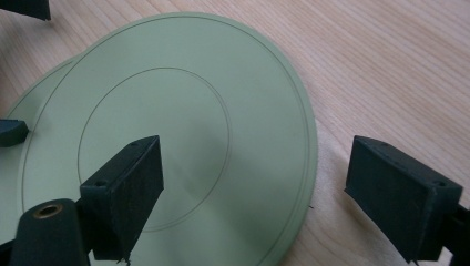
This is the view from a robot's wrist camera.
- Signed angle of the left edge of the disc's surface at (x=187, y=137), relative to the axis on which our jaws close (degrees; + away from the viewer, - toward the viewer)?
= 10
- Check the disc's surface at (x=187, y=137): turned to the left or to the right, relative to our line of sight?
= left
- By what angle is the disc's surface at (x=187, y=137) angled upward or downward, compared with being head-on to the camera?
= up by 16 deg
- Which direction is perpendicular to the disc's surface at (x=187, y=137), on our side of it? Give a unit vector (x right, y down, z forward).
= x=-0.16, y=-0.27, z=-0.95
